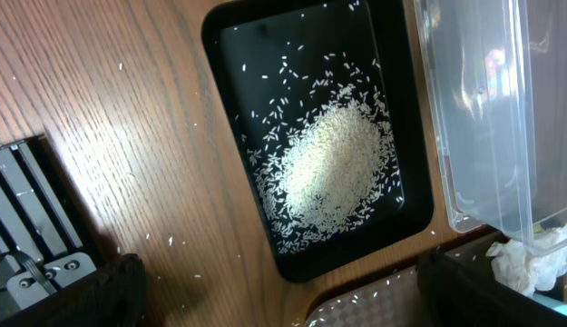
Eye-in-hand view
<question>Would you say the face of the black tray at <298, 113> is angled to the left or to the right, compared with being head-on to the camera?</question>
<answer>right</answer>
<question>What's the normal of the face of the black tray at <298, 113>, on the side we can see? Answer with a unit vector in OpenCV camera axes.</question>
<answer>[0.25, 0.20, -0.95]</answer>
